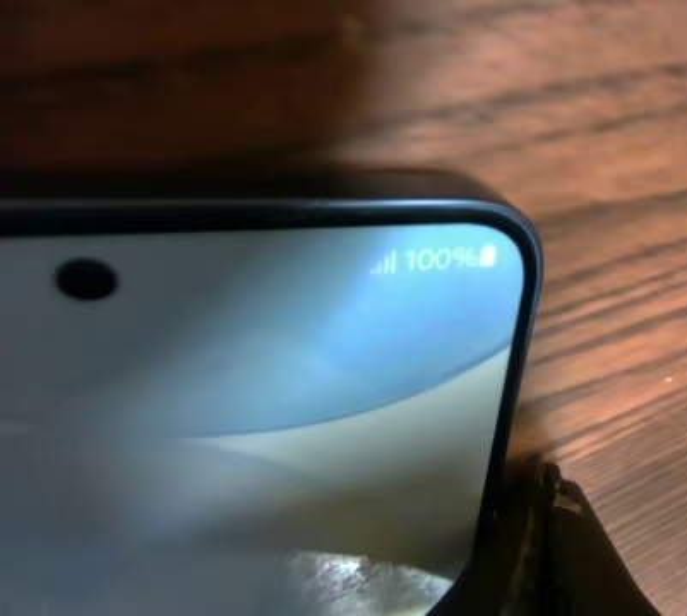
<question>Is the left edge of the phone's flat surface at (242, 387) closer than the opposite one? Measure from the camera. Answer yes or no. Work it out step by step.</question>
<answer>Normal (right, down, forward): [0.22, 0.52, -0.82]
Result: Yes</answer>
